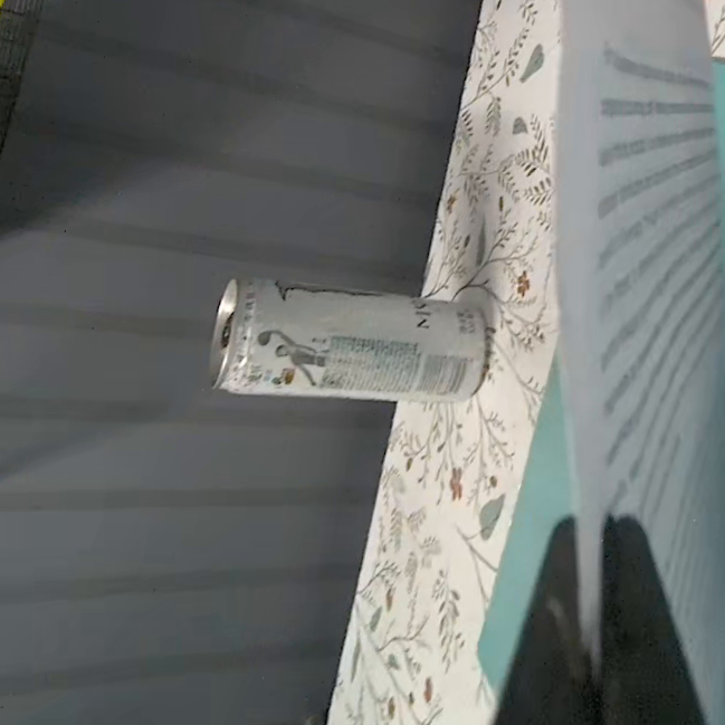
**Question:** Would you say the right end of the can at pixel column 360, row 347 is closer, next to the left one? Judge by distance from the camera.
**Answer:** No.

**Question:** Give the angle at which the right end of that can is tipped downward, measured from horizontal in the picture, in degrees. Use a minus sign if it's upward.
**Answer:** 6

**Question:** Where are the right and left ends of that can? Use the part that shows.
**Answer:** column 495, row 362 and column 213, row 331

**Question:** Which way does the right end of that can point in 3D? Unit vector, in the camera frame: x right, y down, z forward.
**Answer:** [0.94, 0.13, 0.31]

